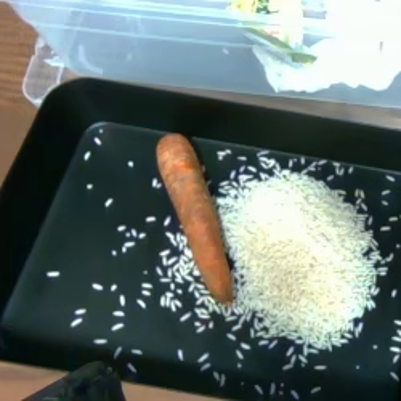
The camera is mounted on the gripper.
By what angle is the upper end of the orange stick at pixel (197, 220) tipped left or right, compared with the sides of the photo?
left by 18°
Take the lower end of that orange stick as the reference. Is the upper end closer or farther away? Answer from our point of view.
farther away
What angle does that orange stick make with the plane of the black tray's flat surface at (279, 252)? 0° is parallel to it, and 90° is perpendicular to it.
6°
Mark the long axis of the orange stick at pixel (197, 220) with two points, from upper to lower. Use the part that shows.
(170, 134) and (225, 304)
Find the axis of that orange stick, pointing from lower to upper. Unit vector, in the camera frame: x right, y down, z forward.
(-0.28, -0.89, 0.36)
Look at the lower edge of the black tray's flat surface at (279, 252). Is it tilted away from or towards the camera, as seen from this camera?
towards the camera
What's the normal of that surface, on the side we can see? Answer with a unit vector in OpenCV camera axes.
(-0.17, -0.42, -0.89)
